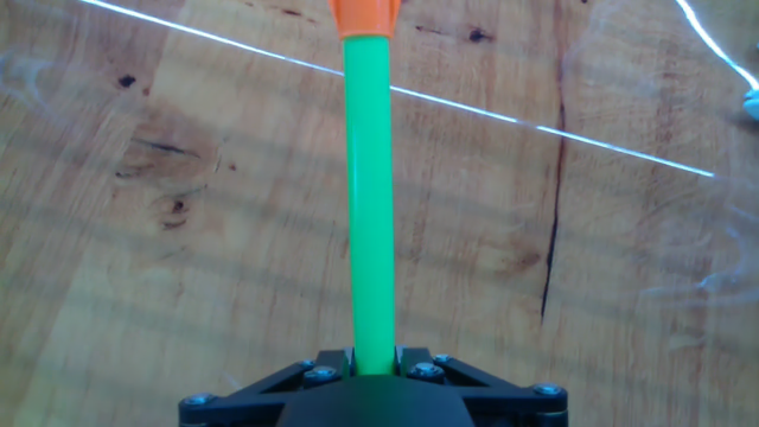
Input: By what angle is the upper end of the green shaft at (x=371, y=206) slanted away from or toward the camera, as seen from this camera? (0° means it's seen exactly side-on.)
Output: 5° toward the camera
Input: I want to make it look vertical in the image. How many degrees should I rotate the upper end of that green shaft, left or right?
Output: Turn it 2° right
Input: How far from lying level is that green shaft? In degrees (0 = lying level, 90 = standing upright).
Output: 20°
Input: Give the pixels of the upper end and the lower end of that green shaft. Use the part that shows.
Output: (x=364, y=37) and (x=378, y=374)
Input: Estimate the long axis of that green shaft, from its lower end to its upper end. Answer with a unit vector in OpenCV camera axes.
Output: (-0.04, -0.99, -0.10)
